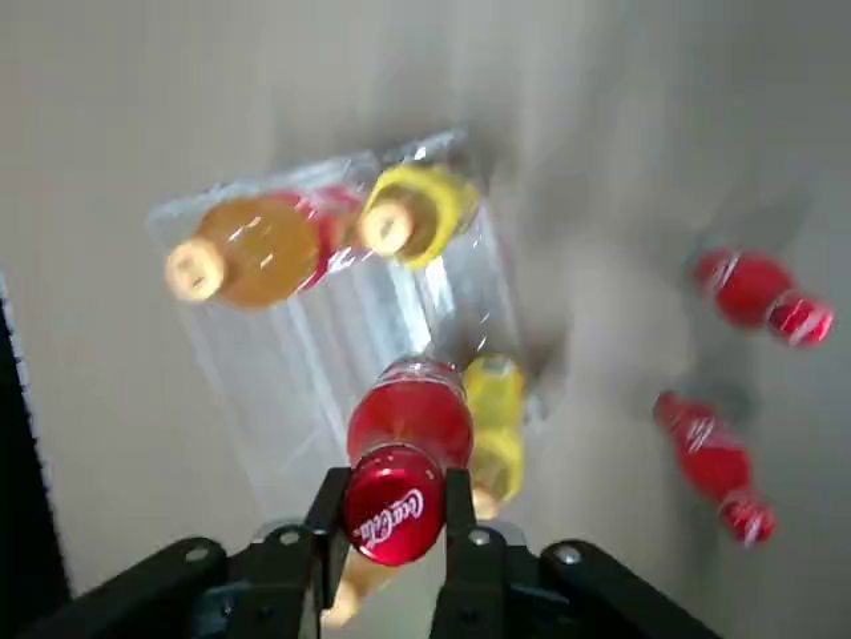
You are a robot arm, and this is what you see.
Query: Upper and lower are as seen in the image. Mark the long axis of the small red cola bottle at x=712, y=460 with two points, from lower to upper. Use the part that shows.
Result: x=760, y=542 and x=670, y=389
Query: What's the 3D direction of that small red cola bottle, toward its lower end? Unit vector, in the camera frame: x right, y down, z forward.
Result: x=-0.01, y=0.54, z=-0.84
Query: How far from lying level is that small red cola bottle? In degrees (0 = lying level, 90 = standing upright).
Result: 70 degrees
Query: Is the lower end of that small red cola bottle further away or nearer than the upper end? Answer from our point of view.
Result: nearer
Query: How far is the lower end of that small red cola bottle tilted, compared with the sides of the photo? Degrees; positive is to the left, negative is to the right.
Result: -30
